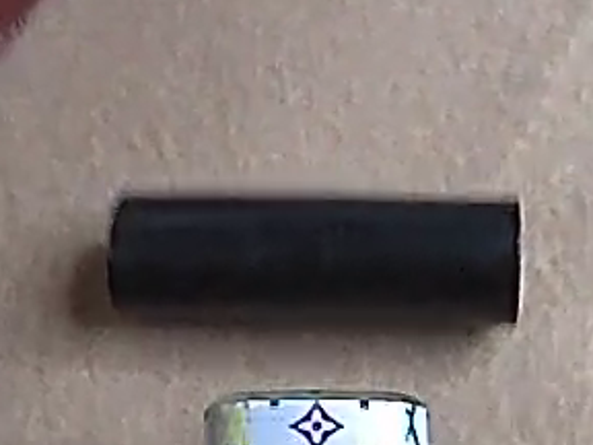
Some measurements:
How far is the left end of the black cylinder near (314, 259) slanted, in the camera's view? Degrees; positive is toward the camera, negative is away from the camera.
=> -7
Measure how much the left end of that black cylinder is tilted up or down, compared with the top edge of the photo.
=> 1 deg up
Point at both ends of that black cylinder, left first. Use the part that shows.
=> (108, 258) and (520, 262)
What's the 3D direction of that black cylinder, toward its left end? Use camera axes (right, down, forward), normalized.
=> x=-0.99, y=-0.01, z=0.13
